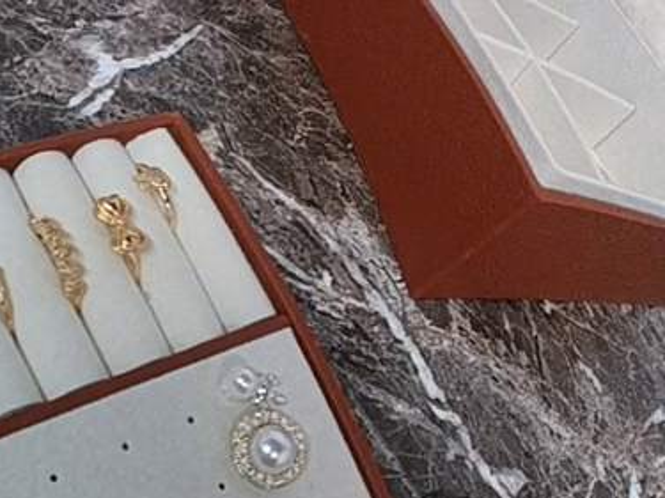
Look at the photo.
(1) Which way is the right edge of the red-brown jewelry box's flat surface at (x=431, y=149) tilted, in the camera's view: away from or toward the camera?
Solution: Toward the camera
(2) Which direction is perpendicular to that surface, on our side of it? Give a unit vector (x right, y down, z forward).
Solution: x=-0.84, y=0.00, z=-0.55
